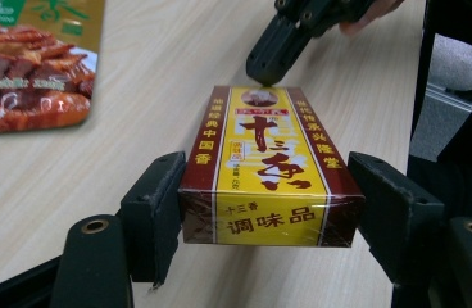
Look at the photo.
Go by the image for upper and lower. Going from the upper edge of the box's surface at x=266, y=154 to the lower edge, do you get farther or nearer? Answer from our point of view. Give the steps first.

Normal (right, down, forward): [0.02, -0.87, -0.49]
Result: Nearer

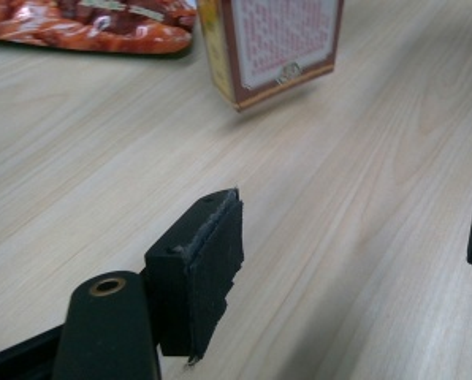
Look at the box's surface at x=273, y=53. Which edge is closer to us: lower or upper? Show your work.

Normal (right, down, forward): [0.49, 0.62, -0.61]
Result: Upper

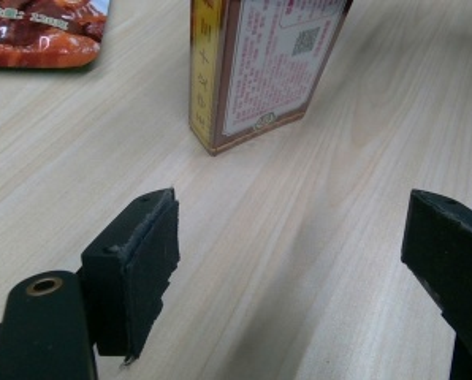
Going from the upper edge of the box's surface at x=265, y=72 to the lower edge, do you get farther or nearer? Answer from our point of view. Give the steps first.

Normal (right, down, forward): [0.51, 0.73, -0.44]
Result: Farther

